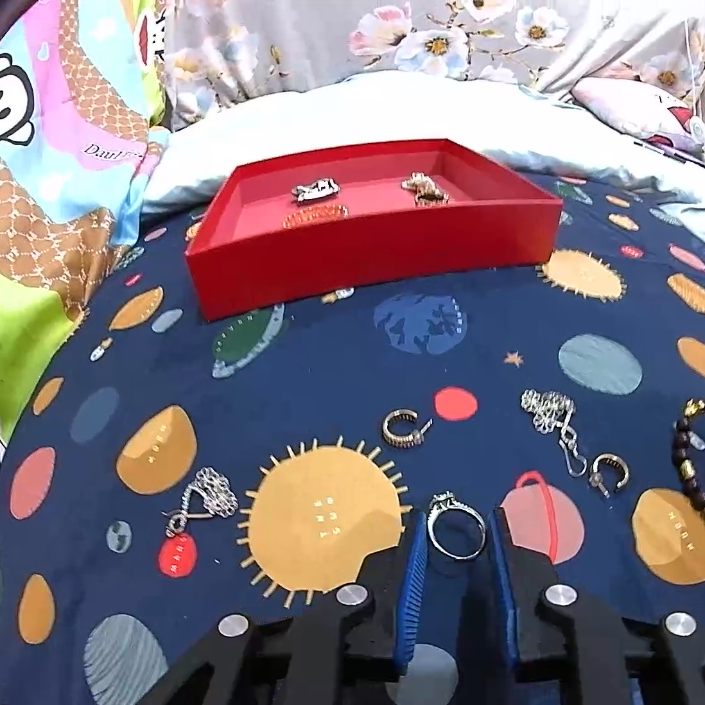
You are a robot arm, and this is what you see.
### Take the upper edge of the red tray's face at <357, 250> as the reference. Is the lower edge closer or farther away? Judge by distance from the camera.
farther away

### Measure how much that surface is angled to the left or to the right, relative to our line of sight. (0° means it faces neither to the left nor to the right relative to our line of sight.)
10 deg right

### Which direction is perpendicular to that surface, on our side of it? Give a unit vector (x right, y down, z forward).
(0.17, 0.65, -0.74)

